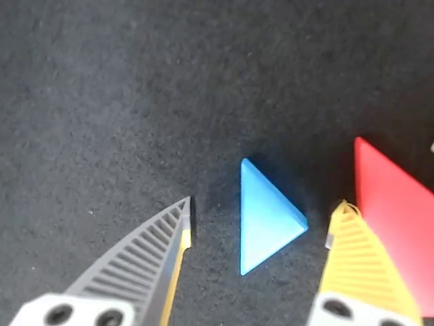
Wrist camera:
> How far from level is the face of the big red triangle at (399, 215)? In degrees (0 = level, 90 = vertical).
9 degrees
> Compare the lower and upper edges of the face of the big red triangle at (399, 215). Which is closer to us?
upper
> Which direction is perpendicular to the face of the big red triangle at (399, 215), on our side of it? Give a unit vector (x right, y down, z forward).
x=-0.20, y=0.18, z=-0.96
